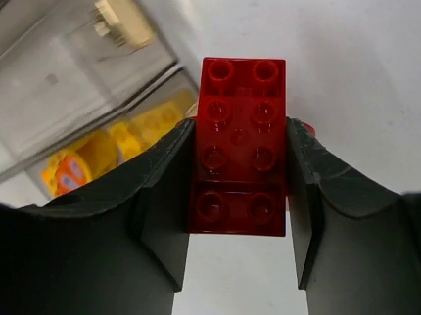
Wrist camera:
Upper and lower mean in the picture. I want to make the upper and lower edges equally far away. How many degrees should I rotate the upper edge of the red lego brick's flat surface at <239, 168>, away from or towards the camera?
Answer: Turn it towards the camera by 6 degrees
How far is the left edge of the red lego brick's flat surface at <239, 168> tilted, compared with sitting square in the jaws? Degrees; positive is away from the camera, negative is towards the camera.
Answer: 1
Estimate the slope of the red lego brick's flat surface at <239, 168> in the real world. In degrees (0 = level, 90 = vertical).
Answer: 46 degrees
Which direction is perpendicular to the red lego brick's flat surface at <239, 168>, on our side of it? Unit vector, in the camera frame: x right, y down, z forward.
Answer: [-0.13, -0.13, -0.98]
